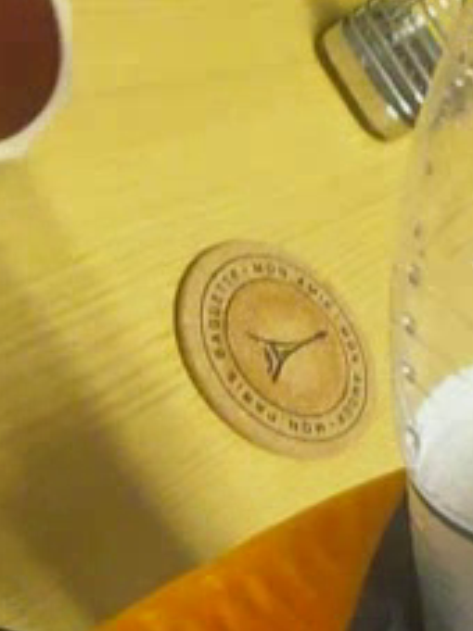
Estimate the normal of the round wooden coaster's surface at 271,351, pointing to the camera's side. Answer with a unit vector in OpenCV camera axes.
(0.51, -0.38, -0.77)
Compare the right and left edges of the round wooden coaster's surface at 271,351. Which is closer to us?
left
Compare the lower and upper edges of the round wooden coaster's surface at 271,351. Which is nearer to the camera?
lower
